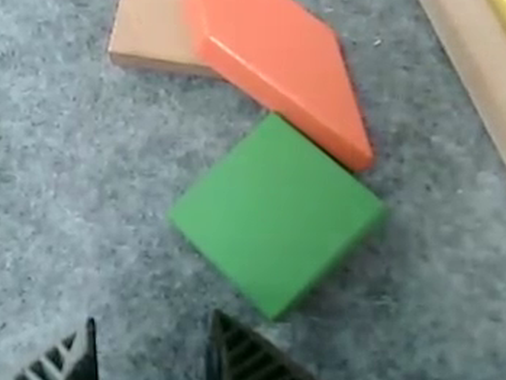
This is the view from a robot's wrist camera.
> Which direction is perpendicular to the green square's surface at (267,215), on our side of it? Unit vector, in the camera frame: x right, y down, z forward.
[0.04, -0.25, -0.97]
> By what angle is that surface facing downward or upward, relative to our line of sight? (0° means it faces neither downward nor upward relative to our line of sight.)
Upward by 12 deg
